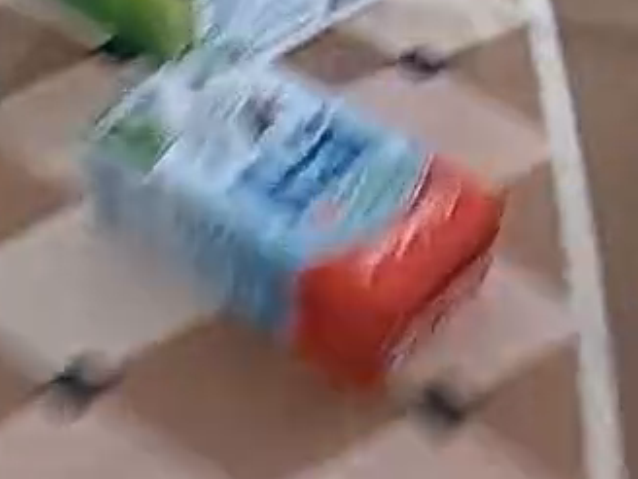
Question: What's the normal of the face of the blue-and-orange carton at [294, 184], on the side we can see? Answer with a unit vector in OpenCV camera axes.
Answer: [0.06, -0.61, -0.79]

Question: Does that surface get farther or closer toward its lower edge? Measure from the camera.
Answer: Closer.

